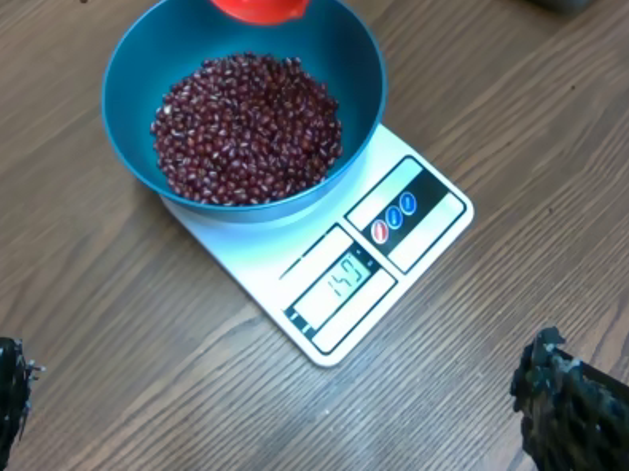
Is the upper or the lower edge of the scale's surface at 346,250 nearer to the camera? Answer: lower
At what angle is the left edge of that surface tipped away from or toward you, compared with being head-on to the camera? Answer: toward by 8 degrees
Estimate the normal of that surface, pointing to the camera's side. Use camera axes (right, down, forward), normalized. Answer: [0.07, -0.27, -0.96]
